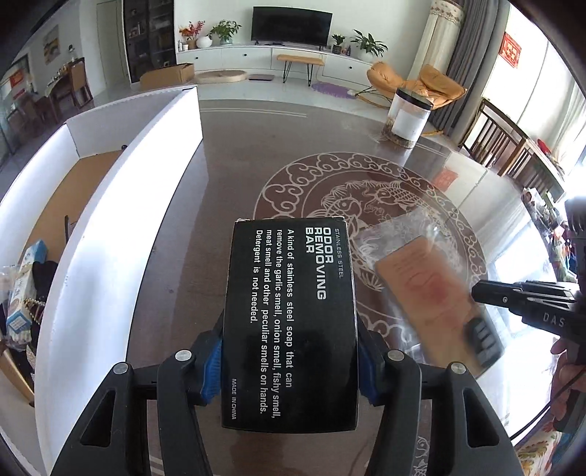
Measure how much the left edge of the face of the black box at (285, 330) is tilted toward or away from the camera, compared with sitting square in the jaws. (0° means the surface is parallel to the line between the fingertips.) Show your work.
Normal (right, down, forward): x=-0.01, y=-0.49, z=-0.87
Line between the fingertips: x=1.00, y=0.01, z=0.04
Result: Away from the camera by 3°.
